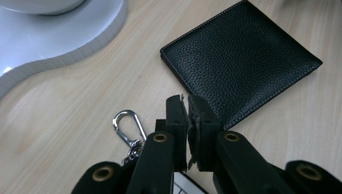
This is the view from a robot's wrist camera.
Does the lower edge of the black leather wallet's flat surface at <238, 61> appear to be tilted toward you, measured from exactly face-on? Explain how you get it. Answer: Normal (right, down, forward): (-0.08, -0.38, -0.92)
Result: Yep
